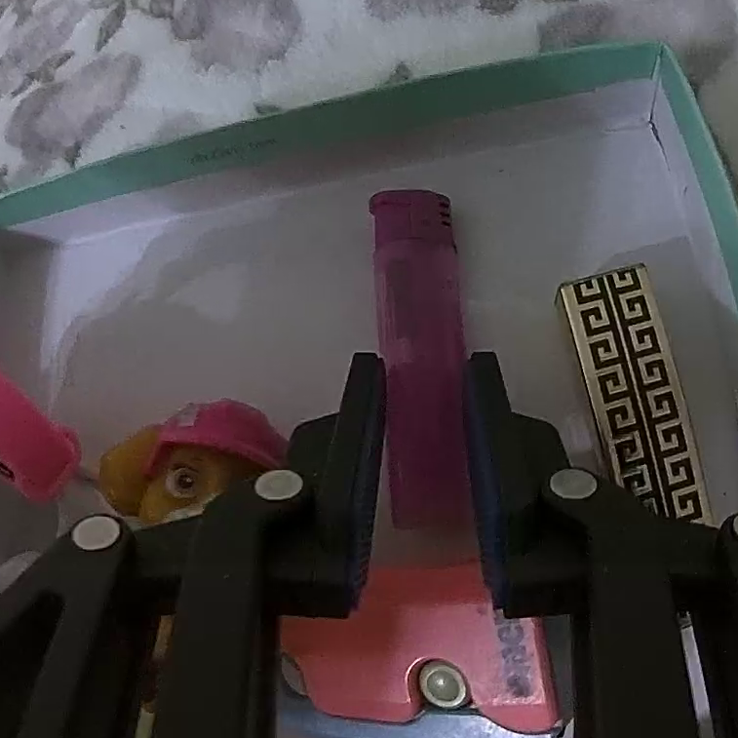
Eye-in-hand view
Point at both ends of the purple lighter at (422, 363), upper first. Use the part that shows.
(405, 188) and (440, 536)

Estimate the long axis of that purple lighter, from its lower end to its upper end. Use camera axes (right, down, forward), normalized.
x=-0.06, y=-0.95, z=0.30

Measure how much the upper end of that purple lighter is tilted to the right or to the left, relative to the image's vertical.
6 degrees left

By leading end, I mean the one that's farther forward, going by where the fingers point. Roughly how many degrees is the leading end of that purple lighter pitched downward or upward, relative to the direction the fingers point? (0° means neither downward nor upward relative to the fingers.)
43 degrees up

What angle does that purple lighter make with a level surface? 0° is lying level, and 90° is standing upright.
6 degrees

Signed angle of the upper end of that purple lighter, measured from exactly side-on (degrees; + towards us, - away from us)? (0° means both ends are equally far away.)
-19

